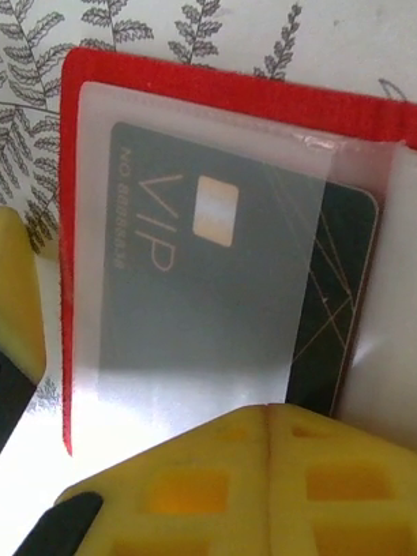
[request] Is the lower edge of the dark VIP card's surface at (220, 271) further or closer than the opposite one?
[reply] further
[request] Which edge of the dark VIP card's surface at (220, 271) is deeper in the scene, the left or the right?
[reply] left
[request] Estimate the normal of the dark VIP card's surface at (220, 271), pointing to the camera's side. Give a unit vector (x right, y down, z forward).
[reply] (-0.64, 0.27, -0.72)
